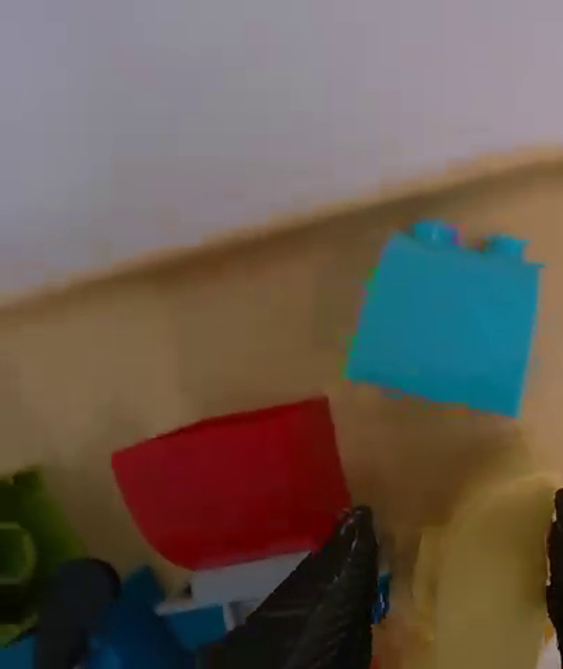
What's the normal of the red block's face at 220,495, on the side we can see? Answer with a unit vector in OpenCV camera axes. x=-0.30, y=0.12, z=-0.95
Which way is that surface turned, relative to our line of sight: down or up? down
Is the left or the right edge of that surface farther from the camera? left
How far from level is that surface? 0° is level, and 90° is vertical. 7 degrees
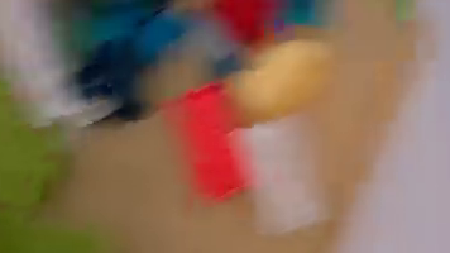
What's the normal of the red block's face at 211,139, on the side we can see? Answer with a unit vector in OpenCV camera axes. x=-0.11, y=-0.32, z=-0.94
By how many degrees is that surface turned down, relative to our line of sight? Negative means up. -17
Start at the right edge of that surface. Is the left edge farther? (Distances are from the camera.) yes
